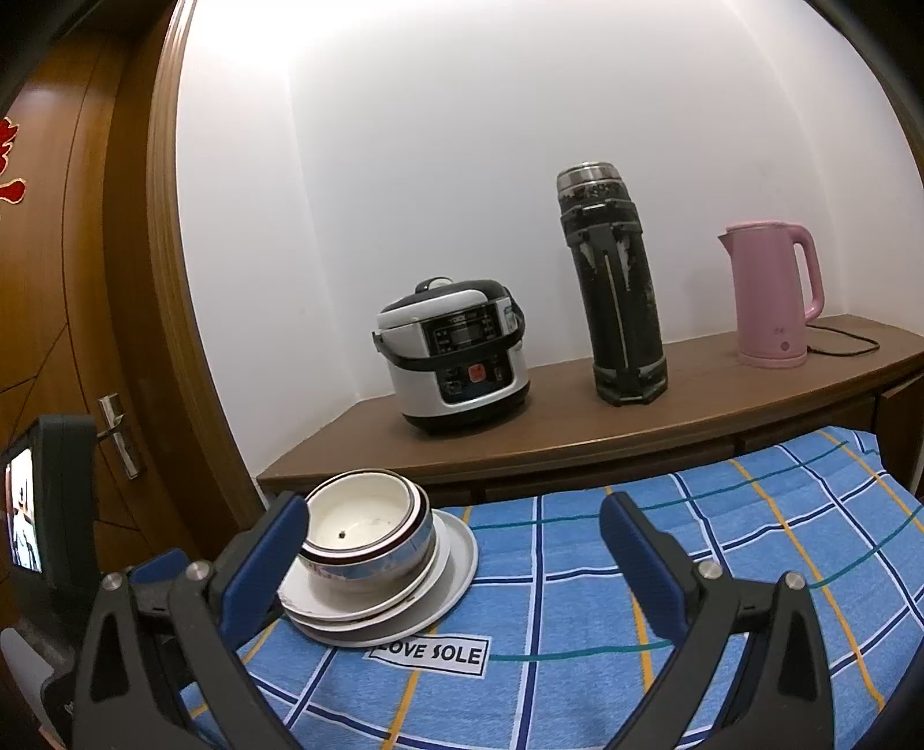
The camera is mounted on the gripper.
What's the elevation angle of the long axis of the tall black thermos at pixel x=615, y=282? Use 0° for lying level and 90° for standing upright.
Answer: 88°.
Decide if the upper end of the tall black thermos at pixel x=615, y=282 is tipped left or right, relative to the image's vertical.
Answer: Left.
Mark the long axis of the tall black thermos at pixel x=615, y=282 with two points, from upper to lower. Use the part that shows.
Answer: x=579, y=164 and x=635, y=405
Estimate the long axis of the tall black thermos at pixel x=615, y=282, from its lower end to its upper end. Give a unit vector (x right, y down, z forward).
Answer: x=-0.26, y=-0.94, z=-0.20
